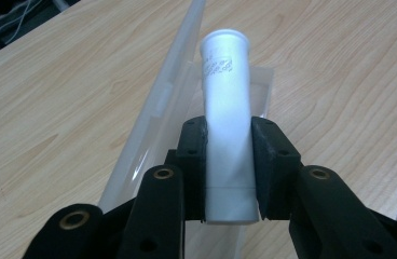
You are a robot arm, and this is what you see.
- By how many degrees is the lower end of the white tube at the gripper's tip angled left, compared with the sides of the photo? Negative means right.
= -2
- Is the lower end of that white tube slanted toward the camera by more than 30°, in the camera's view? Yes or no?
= no
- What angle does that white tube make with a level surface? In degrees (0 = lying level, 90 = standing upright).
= 11°
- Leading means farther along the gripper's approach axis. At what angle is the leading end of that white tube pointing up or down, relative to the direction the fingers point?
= 55° up
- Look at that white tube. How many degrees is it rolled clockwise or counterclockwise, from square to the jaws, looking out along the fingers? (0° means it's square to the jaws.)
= 0°
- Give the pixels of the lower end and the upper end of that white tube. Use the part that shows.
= [232, 223] and [226, 29]
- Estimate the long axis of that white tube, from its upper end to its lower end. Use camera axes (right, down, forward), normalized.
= [-0.01, 0.95, -0.30]
